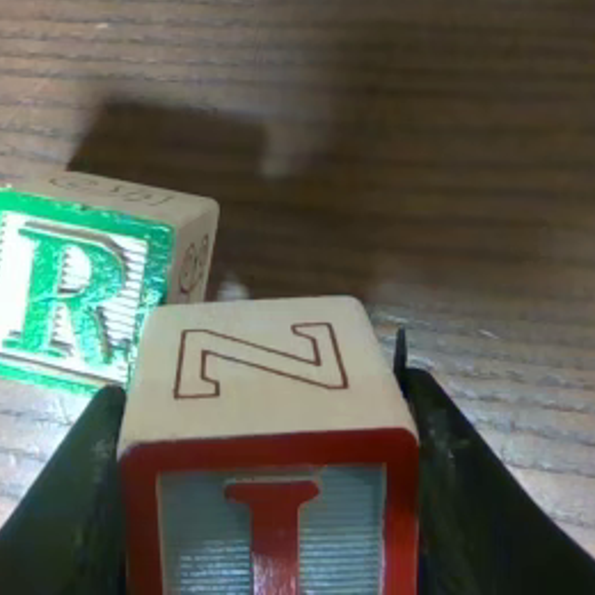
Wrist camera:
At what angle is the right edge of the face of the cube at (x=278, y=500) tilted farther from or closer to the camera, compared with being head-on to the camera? farther by 7 deg
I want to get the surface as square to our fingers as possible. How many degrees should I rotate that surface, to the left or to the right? turn it left by 4 deg
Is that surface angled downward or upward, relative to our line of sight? down
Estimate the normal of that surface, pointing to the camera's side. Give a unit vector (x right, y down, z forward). x=0.12, y=0.36, z=-0.92
